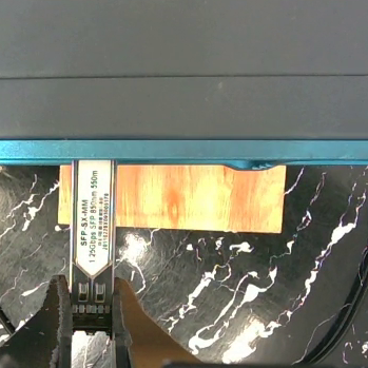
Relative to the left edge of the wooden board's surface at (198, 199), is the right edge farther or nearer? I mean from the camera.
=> farther
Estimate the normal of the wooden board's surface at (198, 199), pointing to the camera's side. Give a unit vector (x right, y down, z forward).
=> (0.18, -0.01, -0.98)
